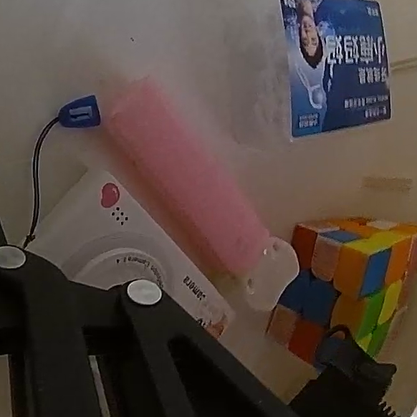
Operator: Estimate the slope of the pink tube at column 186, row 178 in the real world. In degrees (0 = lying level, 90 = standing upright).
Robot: 2 degrees.
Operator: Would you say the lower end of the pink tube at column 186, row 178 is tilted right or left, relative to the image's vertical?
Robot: Right.
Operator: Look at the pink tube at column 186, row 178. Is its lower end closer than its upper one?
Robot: No.
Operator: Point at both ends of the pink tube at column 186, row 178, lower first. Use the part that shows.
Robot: column 251, row 267 and column 114, row 92
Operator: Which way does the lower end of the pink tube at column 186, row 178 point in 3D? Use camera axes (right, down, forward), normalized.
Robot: [0.55, 0.67, 0.50]
